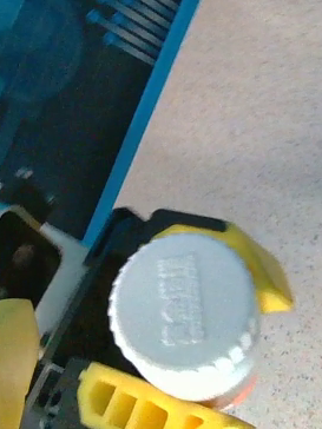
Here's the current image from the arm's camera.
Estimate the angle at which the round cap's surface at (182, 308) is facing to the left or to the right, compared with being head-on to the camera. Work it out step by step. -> Normal (right, down, forward): x=-0.20, y=-0.44, z=-0.88
Result: 10° left.
